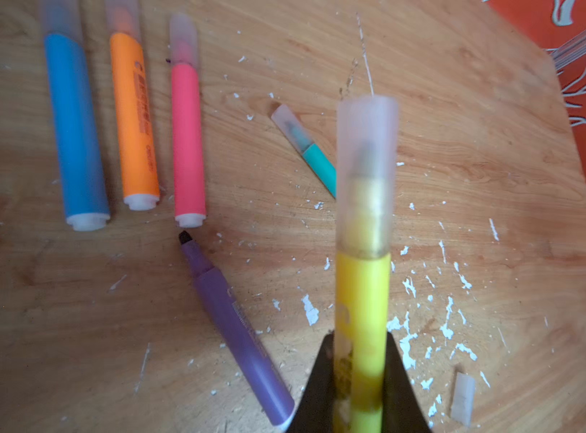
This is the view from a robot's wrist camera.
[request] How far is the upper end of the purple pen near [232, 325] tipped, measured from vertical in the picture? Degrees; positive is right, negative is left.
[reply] -29
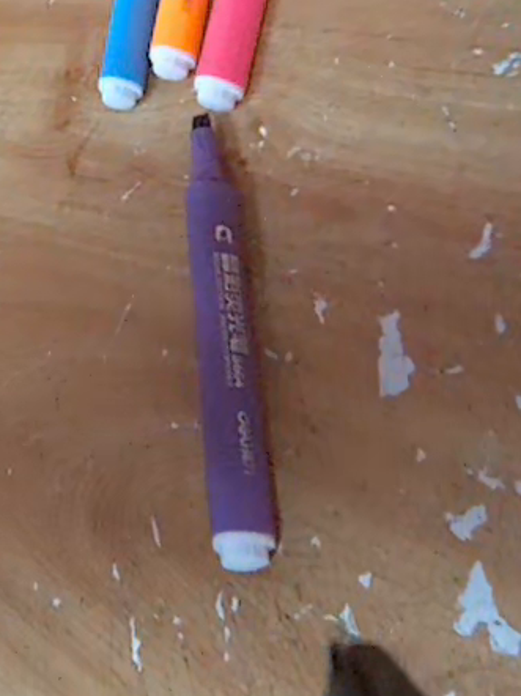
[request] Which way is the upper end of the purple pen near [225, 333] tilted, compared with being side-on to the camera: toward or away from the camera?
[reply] away
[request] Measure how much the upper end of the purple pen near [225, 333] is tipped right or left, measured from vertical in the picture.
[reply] 5° left
